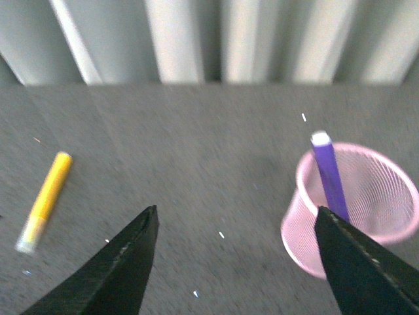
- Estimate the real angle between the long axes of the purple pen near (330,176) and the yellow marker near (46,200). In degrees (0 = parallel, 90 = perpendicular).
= 64 degrees
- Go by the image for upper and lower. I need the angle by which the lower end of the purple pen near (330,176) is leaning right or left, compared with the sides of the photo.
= right by 14 degrees
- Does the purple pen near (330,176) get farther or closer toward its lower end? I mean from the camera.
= farther
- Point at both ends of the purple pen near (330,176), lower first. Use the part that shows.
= (341,223) and (318,131)
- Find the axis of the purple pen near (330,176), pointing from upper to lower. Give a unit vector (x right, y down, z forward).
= [0.38, 0.85, 0.35]
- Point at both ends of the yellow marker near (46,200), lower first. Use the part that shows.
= (22,252) and (66,153)
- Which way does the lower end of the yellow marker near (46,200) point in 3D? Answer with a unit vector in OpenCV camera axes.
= [0.01, 0.77, -0.64]
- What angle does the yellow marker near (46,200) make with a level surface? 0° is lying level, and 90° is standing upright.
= 3 degrees
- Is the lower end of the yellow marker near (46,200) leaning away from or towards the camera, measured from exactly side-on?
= towards
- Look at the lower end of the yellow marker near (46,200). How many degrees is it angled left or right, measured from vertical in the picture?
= left by 24 degrees
